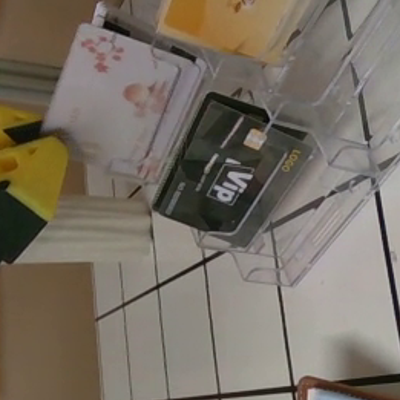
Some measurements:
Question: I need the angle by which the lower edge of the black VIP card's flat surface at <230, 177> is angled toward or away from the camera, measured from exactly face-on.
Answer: away by 41 degrees

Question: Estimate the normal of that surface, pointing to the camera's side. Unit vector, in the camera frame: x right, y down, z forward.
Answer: (-0.18, 0.68, -0.71)

